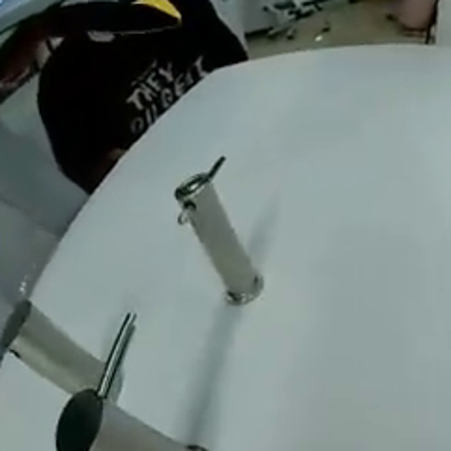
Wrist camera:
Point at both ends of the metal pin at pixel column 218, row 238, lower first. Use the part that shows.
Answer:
column 252, row 298 and column 185, row 178
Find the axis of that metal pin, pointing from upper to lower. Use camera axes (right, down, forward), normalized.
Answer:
x=0.40, y=0.73, z=0.56
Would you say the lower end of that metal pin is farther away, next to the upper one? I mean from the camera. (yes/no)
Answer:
Yes.
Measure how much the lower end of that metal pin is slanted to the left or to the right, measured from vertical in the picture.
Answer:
29 degrees to the right.
